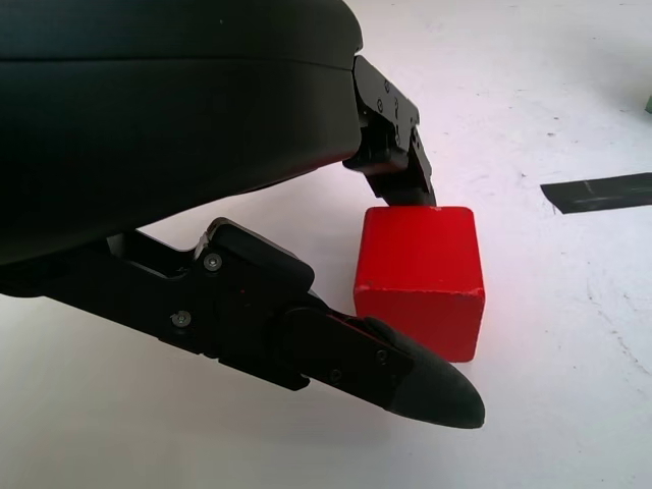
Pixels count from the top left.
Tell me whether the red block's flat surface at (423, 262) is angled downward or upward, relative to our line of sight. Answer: Up.
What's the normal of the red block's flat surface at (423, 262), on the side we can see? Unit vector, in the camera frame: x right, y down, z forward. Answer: x=-0.11, y=-0.66, z=-0.75
